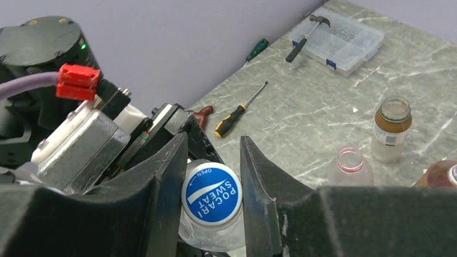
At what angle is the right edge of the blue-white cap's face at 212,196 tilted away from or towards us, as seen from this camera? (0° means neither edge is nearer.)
4° towards
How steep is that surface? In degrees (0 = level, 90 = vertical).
27°
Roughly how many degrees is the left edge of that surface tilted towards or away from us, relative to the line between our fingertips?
1° away
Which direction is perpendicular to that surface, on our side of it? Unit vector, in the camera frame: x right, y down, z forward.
x=-0.01, y=-0.21, z=-0.98
